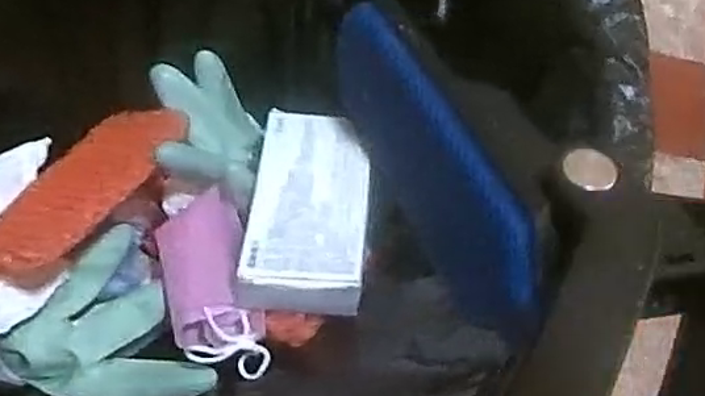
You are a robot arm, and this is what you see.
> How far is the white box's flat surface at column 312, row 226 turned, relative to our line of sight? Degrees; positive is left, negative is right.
-4
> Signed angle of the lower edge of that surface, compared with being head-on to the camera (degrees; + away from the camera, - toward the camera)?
-24
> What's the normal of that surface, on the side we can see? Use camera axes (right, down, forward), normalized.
(0.09, -0.44, -0.89)
